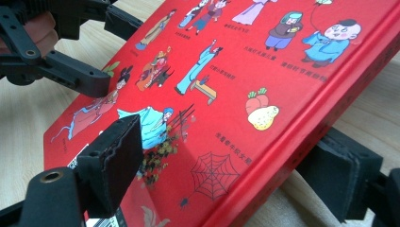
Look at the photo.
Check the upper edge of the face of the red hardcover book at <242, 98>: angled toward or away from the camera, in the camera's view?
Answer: away
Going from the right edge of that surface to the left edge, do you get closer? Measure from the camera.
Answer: nope
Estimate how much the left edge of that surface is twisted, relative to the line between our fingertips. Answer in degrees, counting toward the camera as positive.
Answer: -29
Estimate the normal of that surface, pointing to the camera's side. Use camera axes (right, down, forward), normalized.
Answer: (-0.47, -0.47, -0.75)
